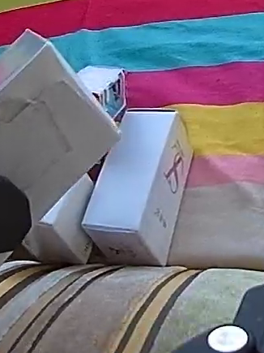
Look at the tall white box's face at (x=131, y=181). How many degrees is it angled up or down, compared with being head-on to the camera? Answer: up by 38°
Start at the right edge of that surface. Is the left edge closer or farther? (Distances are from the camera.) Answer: farther
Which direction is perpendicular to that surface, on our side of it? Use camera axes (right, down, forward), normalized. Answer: (-0.34, -0.59, -0.73)
